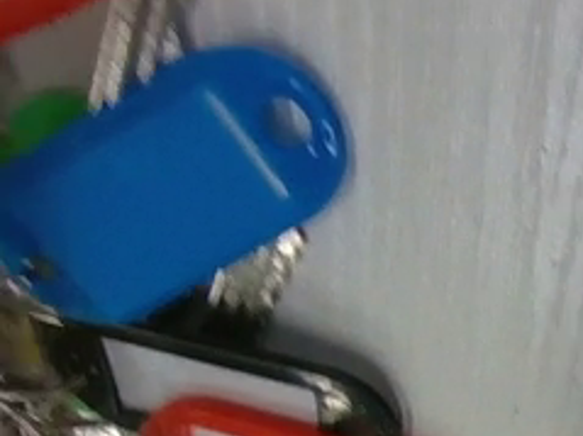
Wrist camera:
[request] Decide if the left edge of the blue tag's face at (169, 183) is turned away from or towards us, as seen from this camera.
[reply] away
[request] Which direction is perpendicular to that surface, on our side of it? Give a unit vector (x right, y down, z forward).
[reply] (-0.39, 0.15, -0.91)
